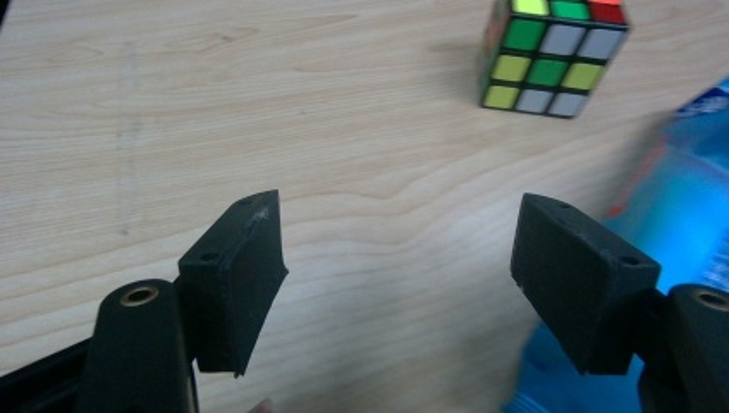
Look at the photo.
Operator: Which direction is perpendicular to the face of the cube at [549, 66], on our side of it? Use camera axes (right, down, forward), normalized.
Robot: (-0.17, 0.79, -0.58)
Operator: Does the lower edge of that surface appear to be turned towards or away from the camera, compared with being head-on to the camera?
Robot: Away.
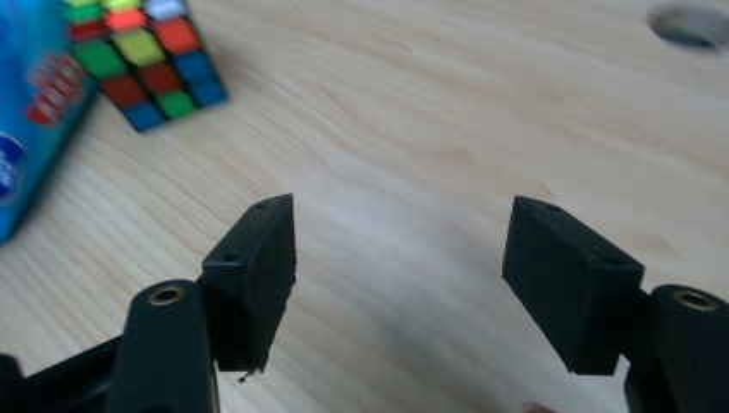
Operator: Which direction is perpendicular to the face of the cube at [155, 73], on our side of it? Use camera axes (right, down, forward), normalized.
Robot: (0.44, 0.74, -0.51)
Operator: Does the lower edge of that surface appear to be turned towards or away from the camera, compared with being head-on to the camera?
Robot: Away.
